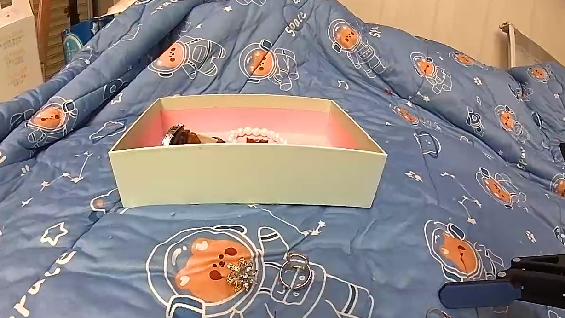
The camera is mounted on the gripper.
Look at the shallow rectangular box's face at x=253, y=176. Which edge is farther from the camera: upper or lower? The lower edge
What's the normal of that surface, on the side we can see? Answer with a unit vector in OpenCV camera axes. x=0.13, y=0.44, z=-0.89
